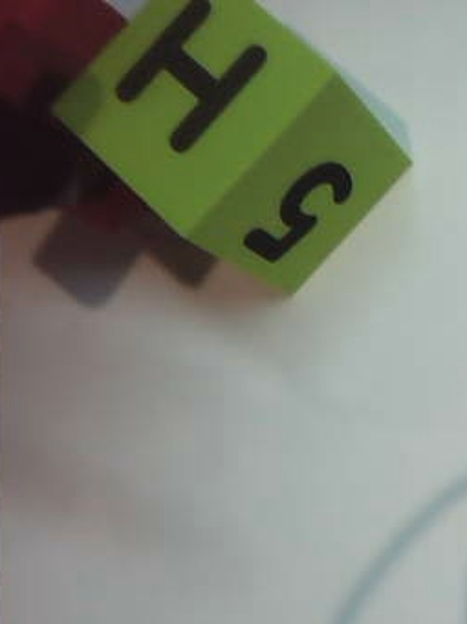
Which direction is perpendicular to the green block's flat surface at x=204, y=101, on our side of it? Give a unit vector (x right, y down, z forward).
x=-0.50, y=-0.23, z=-0.83

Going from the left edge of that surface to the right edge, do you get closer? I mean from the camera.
yes

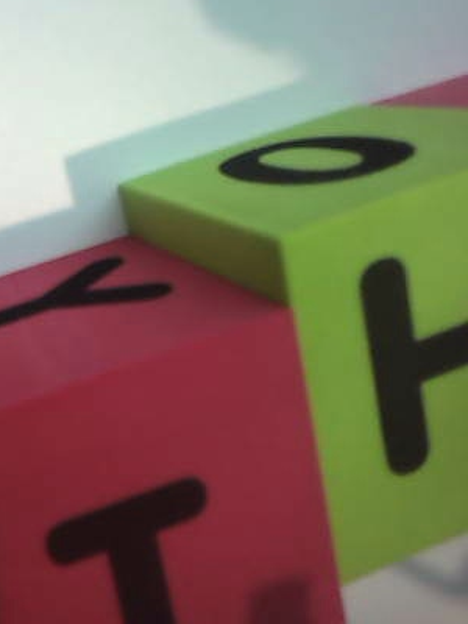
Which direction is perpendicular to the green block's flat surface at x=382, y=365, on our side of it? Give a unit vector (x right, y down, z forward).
x=0.55, y=0.26, z=-0.80

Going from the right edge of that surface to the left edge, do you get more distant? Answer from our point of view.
no

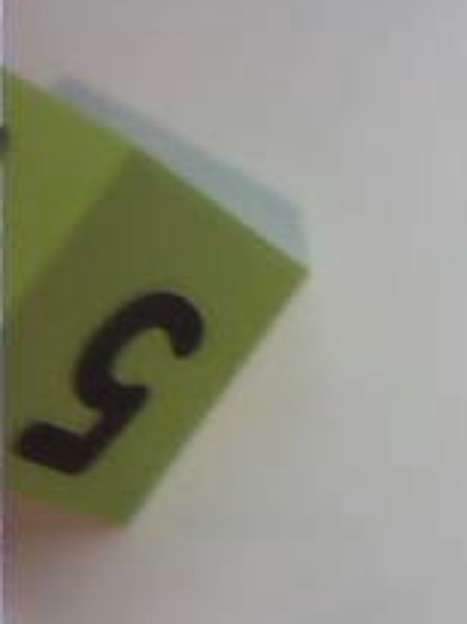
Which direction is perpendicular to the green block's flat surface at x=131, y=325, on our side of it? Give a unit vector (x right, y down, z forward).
x=0.65, y=0.42, z=-0.63

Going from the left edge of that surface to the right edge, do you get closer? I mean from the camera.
no

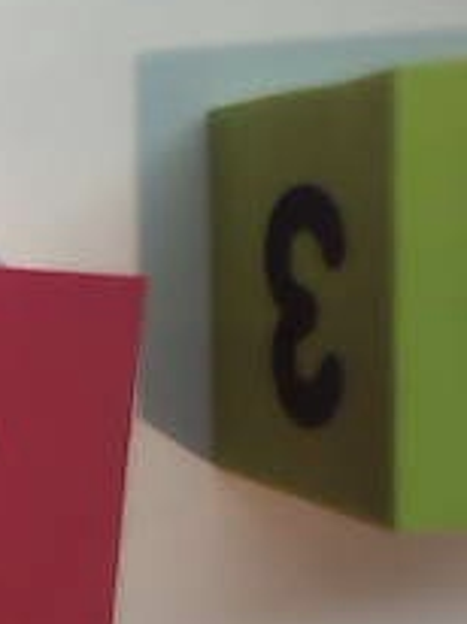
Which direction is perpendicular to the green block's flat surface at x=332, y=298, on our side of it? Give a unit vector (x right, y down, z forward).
x=-0.93, y=0.03, z=-0.36

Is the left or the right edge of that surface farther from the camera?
left

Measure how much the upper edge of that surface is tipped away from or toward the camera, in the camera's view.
3 degrees toward

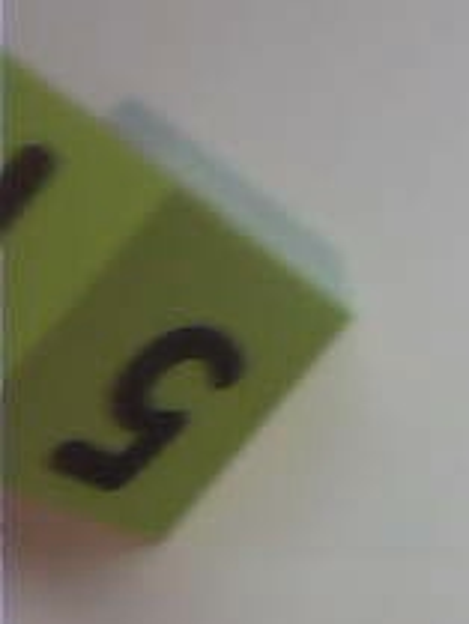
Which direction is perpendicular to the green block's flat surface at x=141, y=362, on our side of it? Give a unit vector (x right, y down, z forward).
x=0.60, y=0.53, z=-0.60

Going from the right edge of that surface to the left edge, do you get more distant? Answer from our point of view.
no

